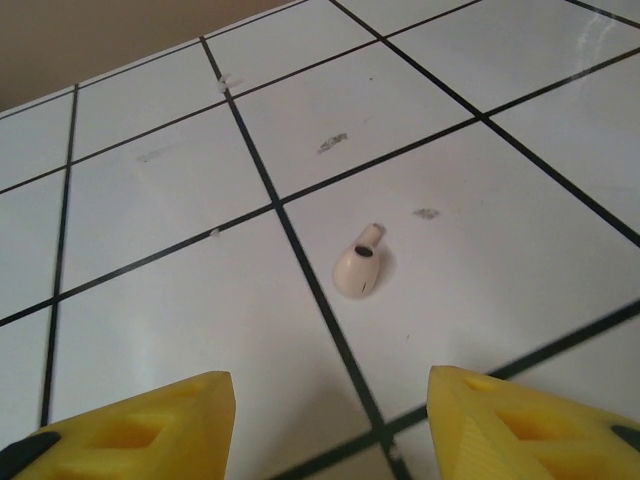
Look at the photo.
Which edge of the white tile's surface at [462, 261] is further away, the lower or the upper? upper
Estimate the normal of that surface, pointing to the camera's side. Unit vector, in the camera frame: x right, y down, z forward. [-0.20, -0.62, -0.76]
